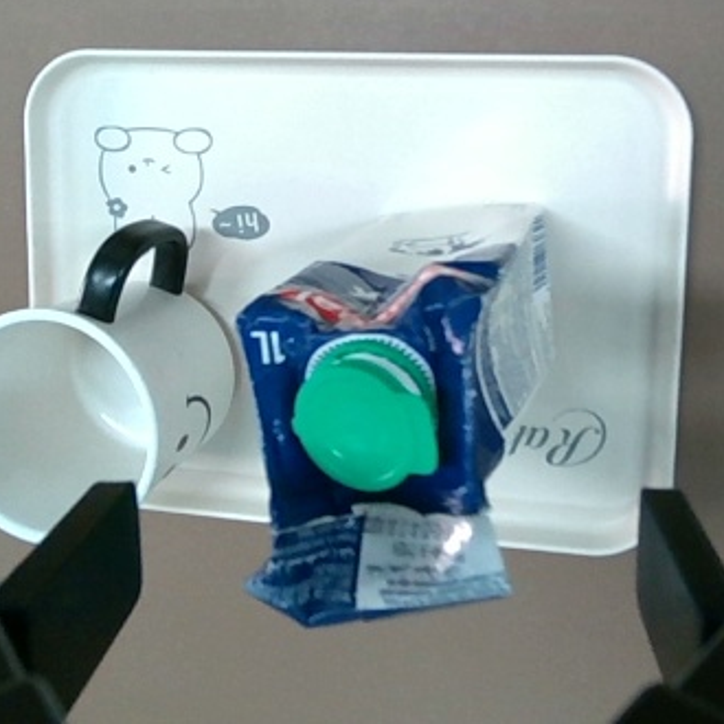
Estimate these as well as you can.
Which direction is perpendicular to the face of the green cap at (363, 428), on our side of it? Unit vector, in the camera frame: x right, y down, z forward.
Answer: x=-0.31, y=0.28, z=-0.91
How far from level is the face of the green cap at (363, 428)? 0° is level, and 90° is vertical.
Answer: 3°
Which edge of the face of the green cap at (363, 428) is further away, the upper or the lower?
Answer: lower
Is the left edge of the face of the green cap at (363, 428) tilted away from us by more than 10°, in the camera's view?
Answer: yes
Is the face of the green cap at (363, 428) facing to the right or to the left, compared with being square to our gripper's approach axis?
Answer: left
